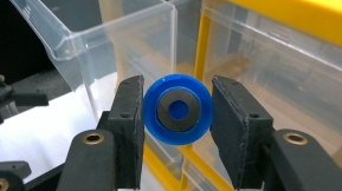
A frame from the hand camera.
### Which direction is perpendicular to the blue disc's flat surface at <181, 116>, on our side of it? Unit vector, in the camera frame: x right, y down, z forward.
[0.09, 0.13, -0.99]

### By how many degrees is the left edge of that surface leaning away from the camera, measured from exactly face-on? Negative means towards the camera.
-7

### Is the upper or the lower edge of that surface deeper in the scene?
The lower edge.

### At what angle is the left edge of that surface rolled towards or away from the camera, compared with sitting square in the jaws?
1° towards the camera.

